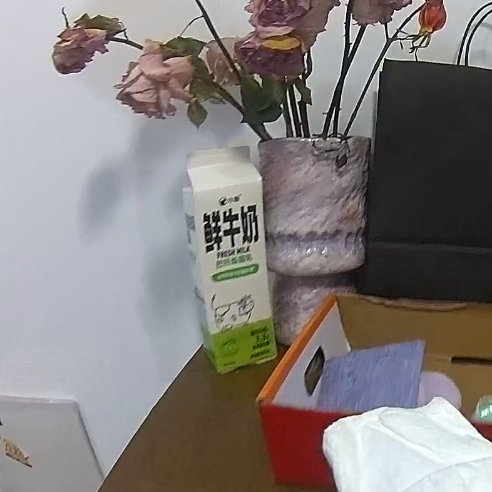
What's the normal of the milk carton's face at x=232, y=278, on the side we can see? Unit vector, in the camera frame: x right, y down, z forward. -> x=0.28, y=0.16, z=-0.95
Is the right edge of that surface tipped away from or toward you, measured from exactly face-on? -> away
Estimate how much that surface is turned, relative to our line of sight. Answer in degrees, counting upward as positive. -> -13
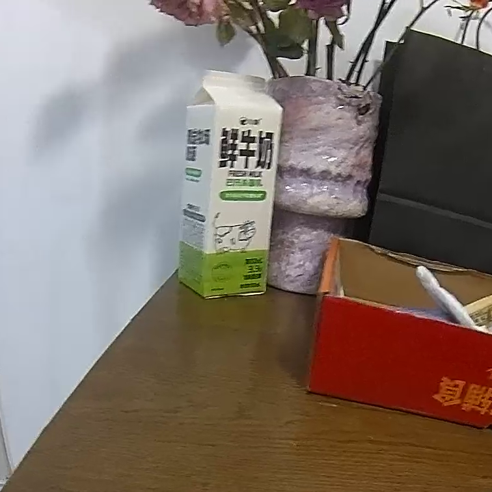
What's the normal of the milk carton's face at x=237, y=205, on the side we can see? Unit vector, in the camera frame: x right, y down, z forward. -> x=0.48, y=0.22, z=-0.85
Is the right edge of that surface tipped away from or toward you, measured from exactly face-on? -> away
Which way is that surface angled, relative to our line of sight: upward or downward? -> down
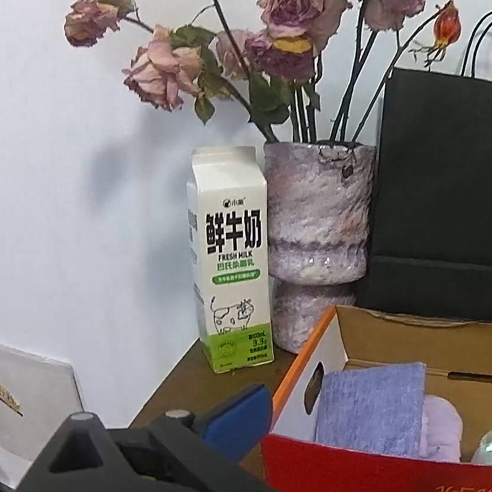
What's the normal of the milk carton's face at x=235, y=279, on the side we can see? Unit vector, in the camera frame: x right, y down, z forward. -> x=0.28, y=0.23, z=-0.93
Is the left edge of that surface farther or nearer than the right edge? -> nearer
